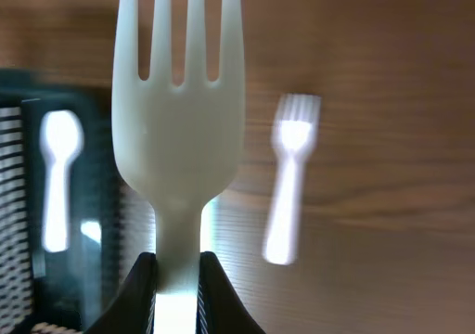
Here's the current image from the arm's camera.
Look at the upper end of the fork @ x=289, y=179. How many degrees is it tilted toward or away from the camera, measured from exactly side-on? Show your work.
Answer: Ends: upper x=300, y=94; lower x=278, y=264
Axis, lower to upper (right, down, forward): [0.08, -0.96, -0.25]
Result: 17° toward
